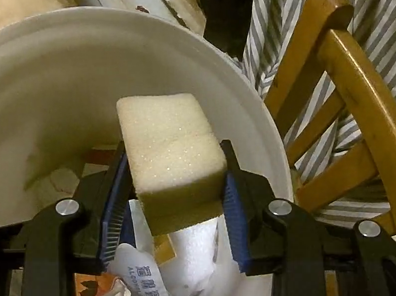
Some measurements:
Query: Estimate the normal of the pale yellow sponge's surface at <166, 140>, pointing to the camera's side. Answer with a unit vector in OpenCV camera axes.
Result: x=0.06, y=-0.57, z=-0.82
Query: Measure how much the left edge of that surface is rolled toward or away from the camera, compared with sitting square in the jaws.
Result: 0 deg
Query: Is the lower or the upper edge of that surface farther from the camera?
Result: The upper edge
